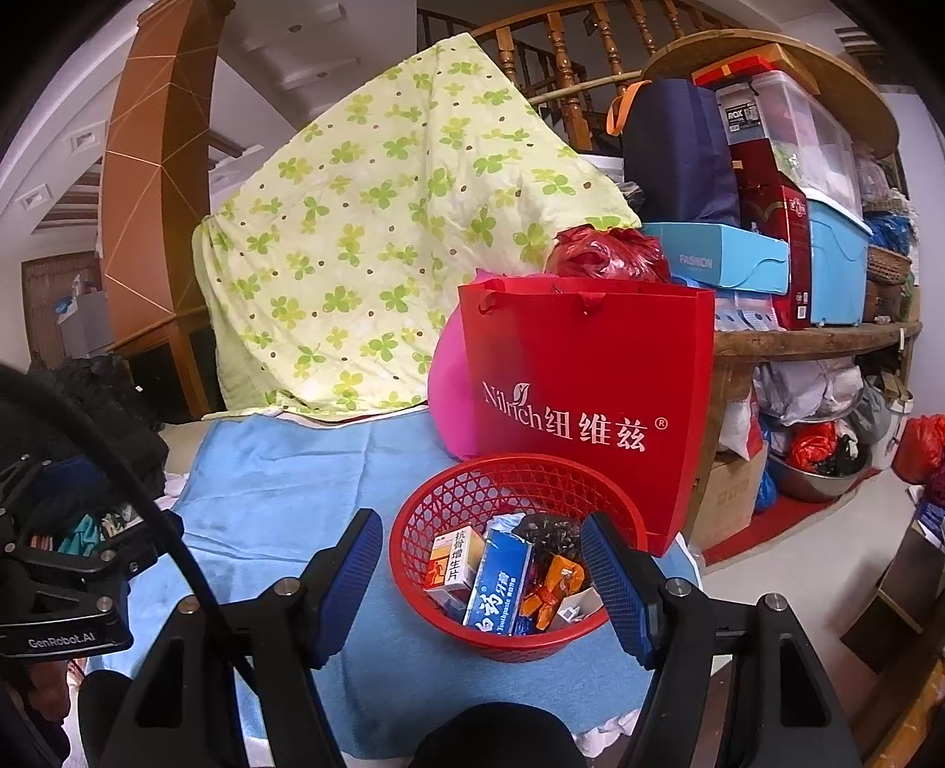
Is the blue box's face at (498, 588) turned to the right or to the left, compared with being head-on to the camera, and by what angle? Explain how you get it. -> Normal (right, down, forward): [0.22, -0.65, -0.73]
Result: 17° right.
